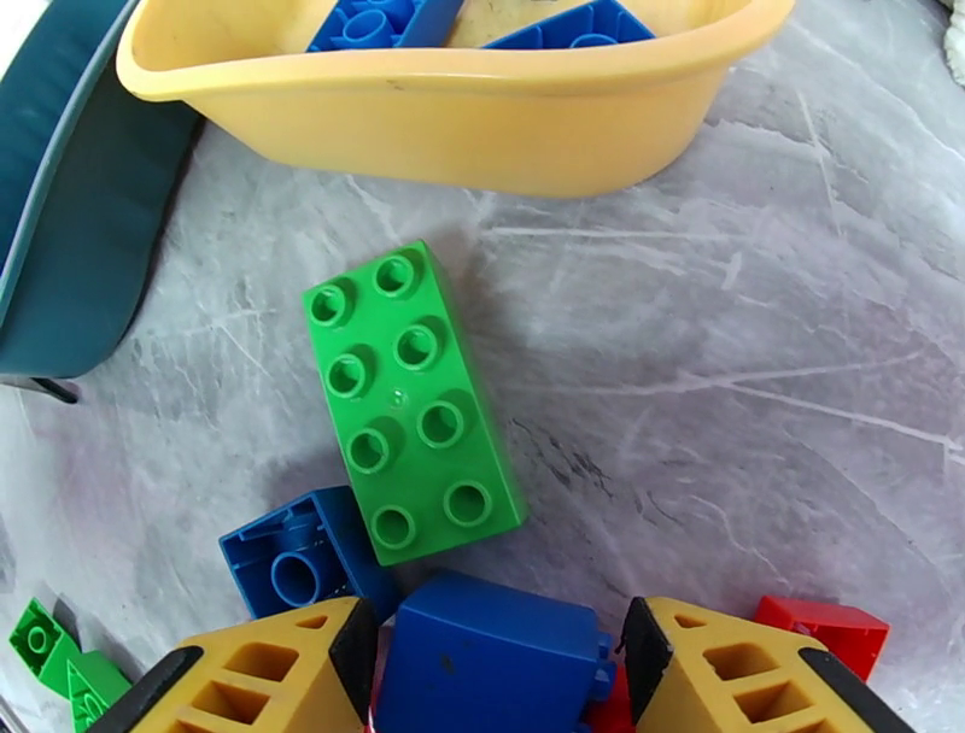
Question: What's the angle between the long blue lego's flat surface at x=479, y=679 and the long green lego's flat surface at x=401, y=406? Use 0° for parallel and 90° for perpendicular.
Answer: 2°

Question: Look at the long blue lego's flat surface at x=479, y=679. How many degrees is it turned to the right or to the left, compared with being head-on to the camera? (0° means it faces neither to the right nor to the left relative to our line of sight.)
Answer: 14° left

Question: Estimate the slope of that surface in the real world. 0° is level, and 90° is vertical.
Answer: 2°

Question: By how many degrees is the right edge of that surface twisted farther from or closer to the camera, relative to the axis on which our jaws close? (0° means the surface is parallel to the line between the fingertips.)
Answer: 10° closer

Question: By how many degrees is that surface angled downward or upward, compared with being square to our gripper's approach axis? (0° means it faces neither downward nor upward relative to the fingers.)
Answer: 37° up

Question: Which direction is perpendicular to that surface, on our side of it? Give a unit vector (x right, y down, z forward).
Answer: [-0.21, -0.17, -0.96]

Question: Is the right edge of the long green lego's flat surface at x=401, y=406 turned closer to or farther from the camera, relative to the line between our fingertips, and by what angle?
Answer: 9° closer

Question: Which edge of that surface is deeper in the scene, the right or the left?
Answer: left

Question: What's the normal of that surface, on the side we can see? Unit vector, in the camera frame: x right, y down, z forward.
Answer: [-0.18, -0.15, -0.97]

